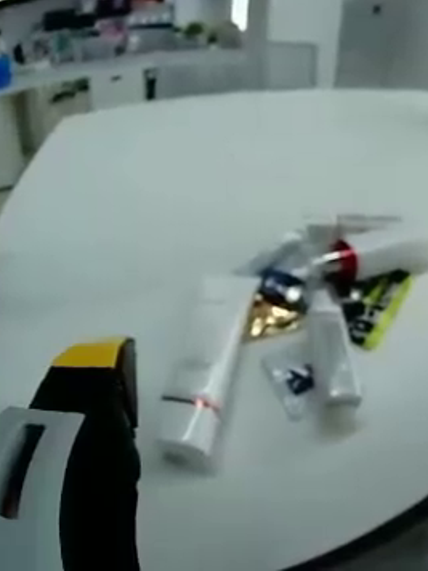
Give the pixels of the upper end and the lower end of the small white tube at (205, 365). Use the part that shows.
(233, 269) and (180, 460)
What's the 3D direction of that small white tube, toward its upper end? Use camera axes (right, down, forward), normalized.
x=0.23, y=-0.62, z=0.75
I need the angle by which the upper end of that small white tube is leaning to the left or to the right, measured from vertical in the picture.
15 degrees right
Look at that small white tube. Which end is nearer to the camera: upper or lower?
lower
